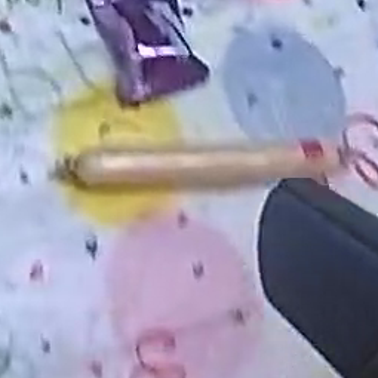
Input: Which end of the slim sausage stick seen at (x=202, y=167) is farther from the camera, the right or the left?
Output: right
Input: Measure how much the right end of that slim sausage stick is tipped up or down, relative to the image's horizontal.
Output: up by 2°
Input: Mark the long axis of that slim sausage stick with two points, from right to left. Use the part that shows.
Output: (x=346, y=159) and (x=58, y=171)
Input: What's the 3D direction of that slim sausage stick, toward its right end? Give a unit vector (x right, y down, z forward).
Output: x=0.97, y=-0.03, z=0.24
